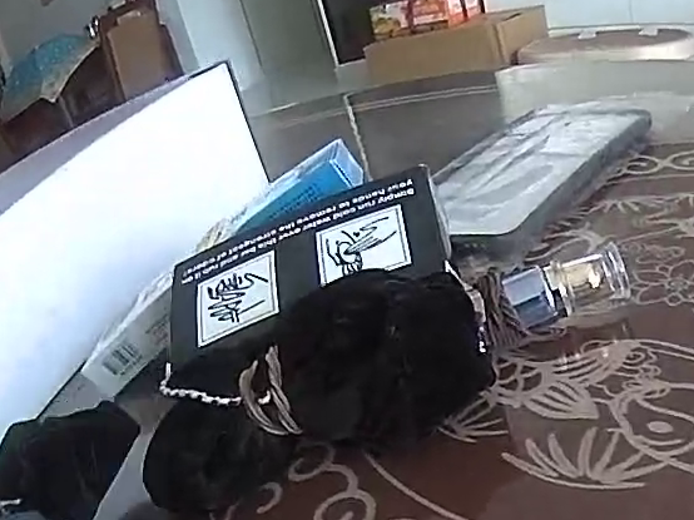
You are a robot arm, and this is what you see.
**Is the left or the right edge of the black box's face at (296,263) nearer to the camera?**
The right edge

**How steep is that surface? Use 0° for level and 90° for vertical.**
22°

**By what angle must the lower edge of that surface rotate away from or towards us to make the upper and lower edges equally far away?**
Turn it 43° away from us

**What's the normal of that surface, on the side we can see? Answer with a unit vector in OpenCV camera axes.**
(-0.31, -0.65, -0.70)

